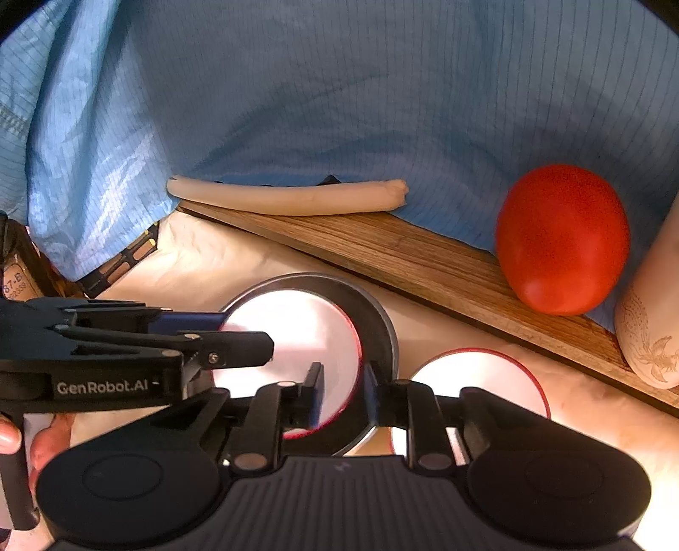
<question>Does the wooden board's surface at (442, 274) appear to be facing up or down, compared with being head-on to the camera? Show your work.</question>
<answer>Normal (right, down, forward): [-0.24, -0.60, -0.76]
Result: Up</answer>
